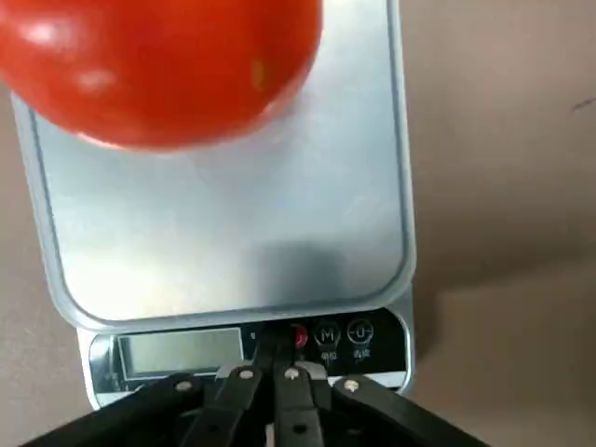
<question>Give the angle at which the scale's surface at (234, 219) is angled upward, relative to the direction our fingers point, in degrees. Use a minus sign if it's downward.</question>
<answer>1</answer>
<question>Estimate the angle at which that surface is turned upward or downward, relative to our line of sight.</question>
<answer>Down by 5 degrees.</answer>
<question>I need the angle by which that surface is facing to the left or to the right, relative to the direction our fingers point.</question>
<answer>Right by 2 degrees.</answer>
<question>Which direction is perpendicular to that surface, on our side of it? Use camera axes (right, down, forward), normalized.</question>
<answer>[0.01, 0.10, -1.00]</answer>
